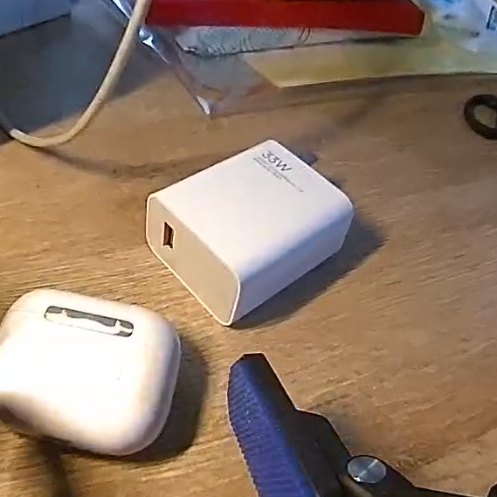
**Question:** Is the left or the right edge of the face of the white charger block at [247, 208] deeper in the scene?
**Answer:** The right edge.

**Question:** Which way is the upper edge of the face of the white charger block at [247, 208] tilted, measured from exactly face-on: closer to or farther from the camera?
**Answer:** Farther from the camera.

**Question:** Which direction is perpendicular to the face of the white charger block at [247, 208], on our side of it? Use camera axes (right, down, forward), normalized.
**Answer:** [0.16, -0.65, -0.74]

